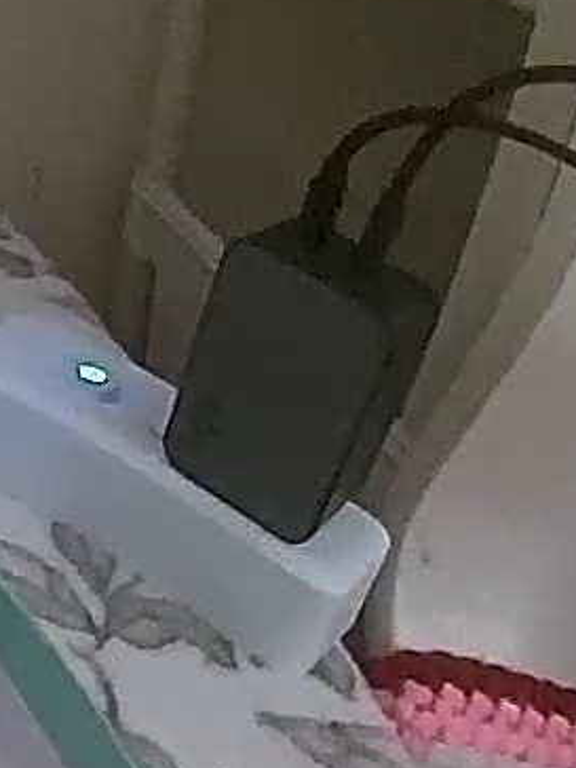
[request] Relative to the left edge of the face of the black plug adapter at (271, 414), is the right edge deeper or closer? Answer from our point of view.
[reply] closer
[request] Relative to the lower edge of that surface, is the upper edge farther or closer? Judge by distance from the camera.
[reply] closer
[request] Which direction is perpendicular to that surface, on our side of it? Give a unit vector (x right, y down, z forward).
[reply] x=-0.36, y=0.31, z=-0.88
